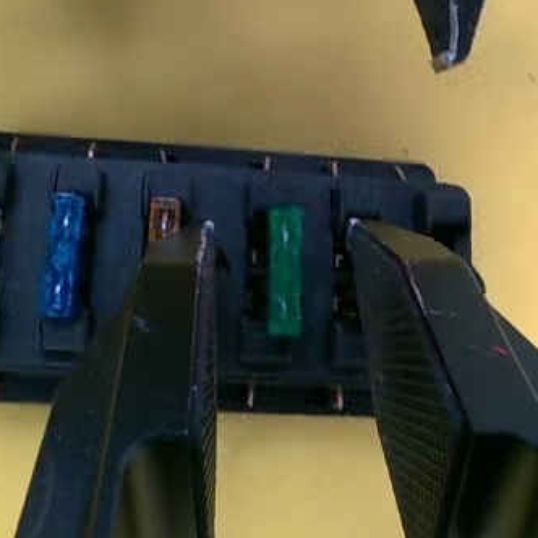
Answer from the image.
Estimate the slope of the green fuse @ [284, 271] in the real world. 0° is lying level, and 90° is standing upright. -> 3°
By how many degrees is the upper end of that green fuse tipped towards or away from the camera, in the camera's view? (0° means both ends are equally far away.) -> 7° away from the camera
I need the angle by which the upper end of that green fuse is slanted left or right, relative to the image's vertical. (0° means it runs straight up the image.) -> 0°
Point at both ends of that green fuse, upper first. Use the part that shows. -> [284, 206] and [284, 337]
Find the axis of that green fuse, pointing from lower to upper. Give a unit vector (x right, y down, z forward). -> (0.01, -0.99, 0.12)
